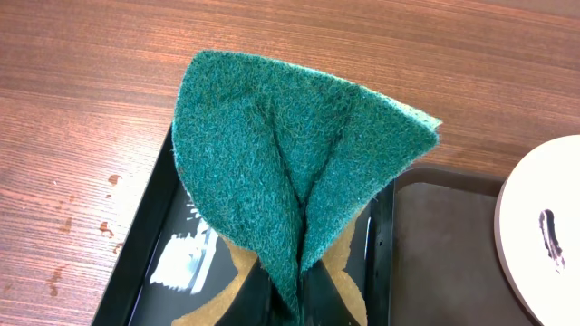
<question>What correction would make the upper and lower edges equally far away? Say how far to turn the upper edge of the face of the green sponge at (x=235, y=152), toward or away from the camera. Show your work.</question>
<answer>Normal (right, down, forward): [-0.10, 0.16, -0.98]
Result: Turn it 8 degrees away from the camera</answer>
